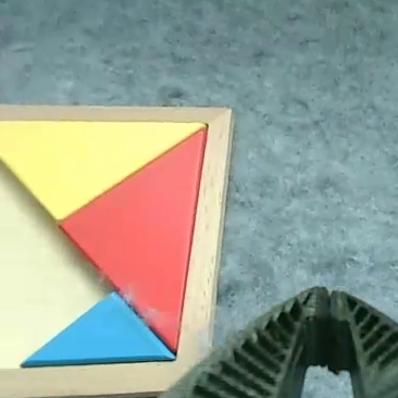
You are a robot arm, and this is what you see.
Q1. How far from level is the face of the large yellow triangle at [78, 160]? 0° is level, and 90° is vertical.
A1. 0 deg

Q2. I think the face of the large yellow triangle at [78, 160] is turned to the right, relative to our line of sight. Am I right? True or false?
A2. false

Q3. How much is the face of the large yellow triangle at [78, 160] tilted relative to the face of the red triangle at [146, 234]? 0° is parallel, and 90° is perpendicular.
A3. 2 deg

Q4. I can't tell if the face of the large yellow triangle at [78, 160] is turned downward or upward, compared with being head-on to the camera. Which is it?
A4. up

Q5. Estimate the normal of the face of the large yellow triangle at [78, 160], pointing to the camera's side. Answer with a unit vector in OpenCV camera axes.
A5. x=-0.18, y=-0.55, z=-0.81

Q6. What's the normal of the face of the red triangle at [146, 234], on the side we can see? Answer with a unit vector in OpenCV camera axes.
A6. x=-0.15, y=-0.54, z=-0.83

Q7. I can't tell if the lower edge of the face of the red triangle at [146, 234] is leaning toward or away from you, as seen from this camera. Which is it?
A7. toward

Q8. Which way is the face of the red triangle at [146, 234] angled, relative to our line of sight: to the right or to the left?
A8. left

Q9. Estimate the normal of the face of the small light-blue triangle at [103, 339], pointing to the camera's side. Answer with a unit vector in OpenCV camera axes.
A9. x=-0.18, y=-0.53, z=-0.83

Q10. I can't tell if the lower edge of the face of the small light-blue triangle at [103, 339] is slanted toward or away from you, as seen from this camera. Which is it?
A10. toward

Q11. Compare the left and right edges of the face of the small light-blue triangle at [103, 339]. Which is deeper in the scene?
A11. left

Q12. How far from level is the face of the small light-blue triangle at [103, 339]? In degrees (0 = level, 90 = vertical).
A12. 1 deg

